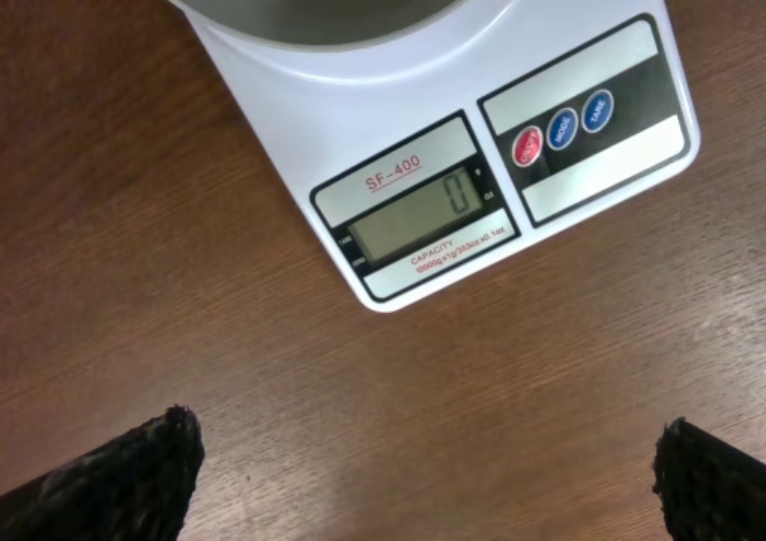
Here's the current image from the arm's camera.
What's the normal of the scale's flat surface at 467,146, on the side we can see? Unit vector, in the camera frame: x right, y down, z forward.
(-0.07, 0.37, -0.93)
